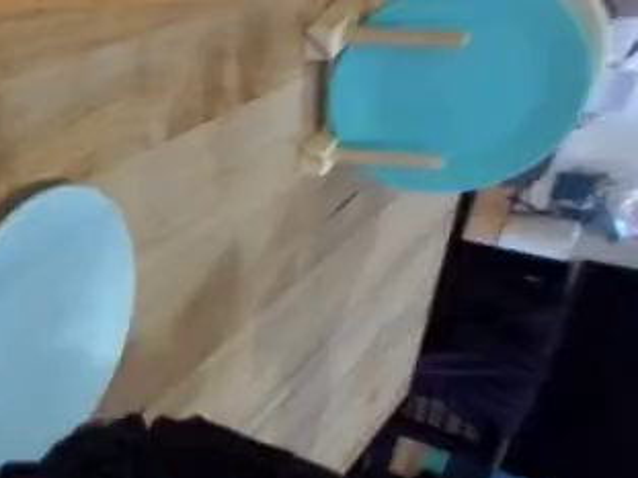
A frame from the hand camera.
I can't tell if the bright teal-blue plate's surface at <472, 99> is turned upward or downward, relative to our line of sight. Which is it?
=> Down
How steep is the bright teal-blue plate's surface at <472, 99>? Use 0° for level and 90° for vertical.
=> 80 deg
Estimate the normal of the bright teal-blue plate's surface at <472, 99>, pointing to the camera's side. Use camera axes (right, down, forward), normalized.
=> x=-0.22, y=0.56, z=-0.80
